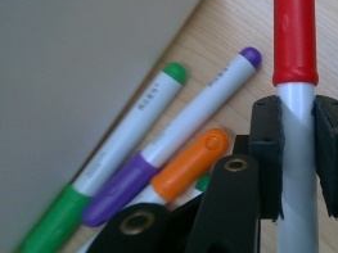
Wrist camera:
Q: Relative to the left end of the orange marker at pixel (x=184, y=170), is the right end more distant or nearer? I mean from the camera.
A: Nearer.
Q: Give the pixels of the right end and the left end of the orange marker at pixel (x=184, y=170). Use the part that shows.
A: (x=226, y=134) and (x=136, y=212)
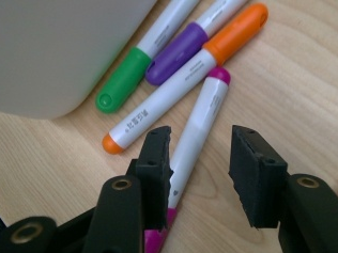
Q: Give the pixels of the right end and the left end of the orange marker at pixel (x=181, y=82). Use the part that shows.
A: (x=266, y=7) and (x=105, y=150)
